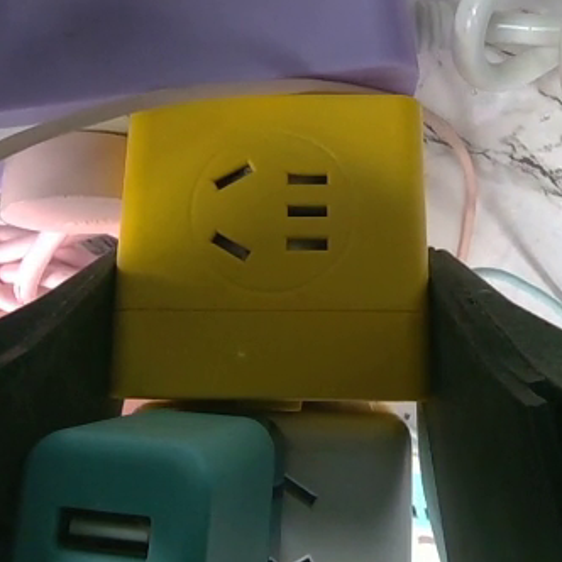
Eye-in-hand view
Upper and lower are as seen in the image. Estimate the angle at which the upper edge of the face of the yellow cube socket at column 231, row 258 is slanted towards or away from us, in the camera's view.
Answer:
Away by 8 deg.
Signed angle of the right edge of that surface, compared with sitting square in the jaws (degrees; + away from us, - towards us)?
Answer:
-1
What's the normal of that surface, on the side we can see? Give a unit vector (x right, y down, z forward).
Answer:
x=-0.06, y=-0.11, z=-0.99
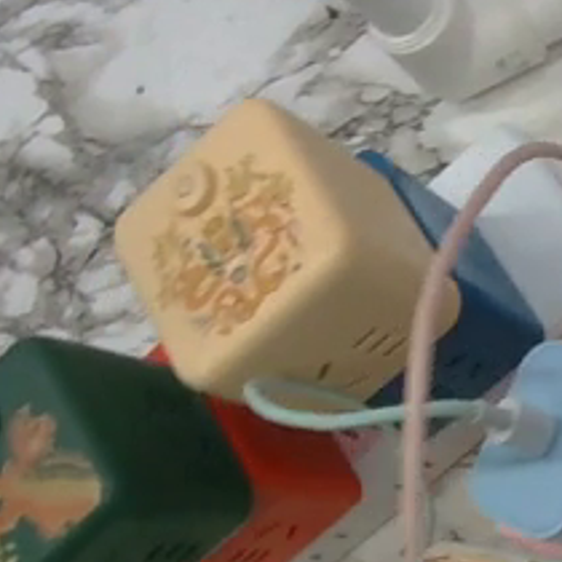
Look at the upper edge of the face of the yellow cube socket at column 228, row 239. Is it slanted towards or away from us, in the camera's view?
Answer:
Away.
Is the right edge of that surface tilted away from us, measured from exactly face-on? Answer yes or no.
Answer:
No.
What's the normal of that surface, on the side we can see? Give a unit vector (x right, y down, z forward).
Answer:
x=-0.59, y=-0.28, z=-0.76
